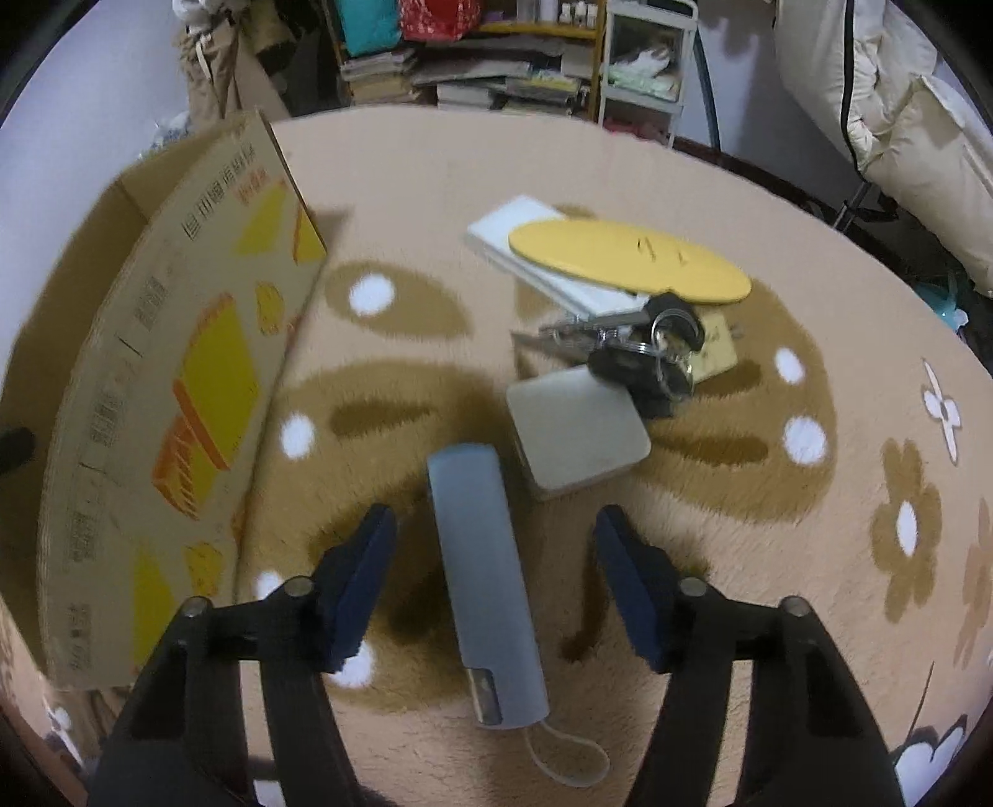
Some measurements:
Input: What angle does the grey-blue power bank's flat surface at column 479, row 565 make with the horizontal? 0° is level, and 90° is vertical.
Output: 4 degrees.
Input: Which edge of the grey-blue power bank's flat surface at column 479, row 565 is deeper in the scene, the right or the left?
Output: Left.
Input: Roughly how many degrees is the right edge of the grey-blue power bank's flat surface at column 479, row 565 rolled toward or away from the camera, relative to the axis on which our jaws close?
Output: 6 degrees toward.
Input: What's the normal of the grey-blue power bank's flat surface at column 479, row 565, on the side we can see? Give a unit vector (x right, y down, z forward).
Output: x=-0.10, y=-0.41, z=-0.91
